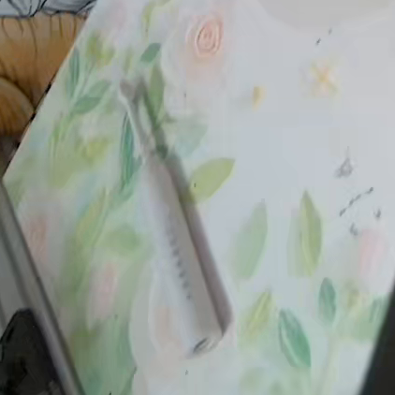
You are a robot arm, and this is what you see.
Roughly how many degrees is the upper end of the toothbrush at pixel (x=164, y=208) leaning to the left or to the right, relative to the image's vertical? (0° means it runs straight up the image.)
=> left by 16°
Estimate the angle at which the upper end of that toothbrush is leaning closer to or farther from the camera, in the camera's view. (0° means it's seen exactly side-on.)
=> farther by 37°
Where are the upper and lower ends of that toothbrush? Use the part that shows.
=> (x=127, y=78) and (x=205, y=351)
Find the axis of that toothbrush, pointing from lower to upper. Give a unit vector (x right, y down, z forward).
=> [-0.32, -0.74, 0.58]
